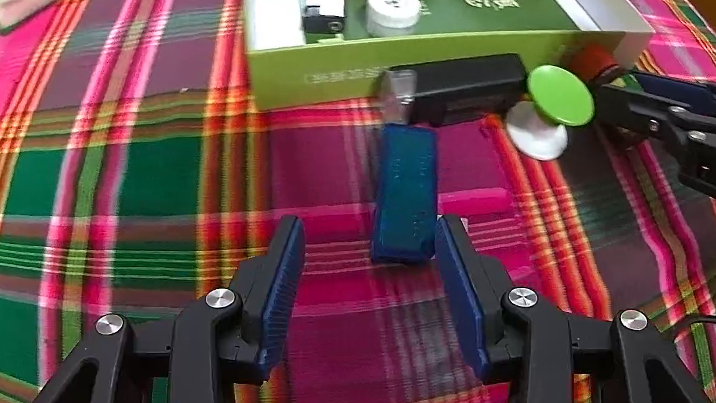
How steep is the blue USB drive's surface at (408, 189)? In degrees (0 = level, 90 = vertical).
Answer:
2 deg
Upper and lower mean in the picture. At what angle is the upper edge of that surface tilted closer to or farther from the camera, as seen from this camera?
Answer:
Farther by 25 deg
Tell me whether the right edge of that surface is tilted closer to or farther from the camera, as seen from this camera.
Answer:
Farther
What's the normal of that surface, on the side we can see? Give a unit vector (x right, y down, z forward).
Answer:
[0.08, -0.39, -0.92]
